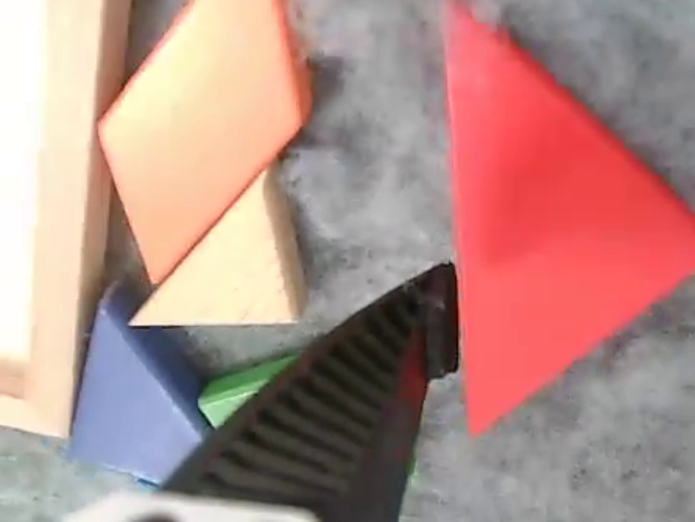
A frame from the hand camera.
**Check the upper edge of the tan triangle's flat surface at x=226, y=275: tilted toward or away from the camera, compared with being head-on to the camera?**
Toward the camera.

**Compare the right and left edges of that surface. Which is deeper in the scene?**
The left edge.

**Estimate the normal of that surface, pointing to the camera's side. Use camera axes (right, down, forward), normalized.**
(-0.23, 0.53, -0.82)

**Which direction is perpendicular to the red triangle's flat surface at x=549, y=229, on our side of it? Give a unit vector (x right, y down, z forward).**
(-0.22, 0.50, -0.84)

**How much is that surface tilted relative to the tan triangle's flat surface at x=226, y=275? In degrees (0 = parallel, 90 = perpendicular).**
2 degrees.

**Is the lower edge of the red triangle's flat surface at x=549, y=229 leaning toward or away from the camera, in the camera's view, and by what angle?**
Away from the camera by 28 degrees.

